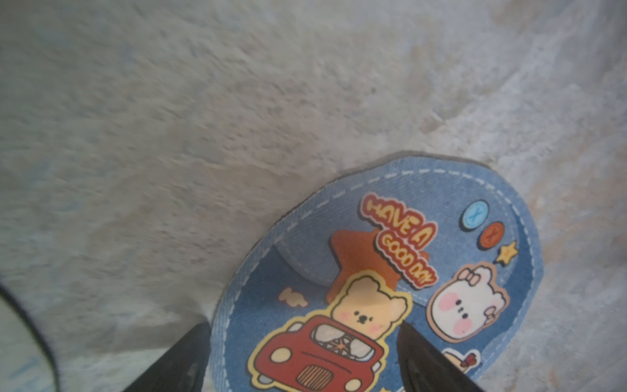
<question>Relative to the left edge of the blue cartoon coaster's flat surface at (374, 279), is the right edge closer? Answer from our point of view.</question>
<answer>No</answer>
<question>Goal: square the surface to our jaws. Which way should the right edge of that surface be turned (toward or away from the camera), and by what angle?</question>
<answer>Turn it 11° toward the camera</answer>
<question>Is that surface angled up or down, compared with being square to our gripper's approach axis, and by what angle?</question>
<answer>7° up</answer>
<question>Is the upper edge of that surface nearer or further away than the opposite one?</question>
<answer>Nearer</answer>
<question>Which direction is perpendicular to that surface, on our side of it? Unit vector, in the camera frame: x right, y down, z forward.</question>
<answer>[0.22, 0.31, -0.92]</answer>
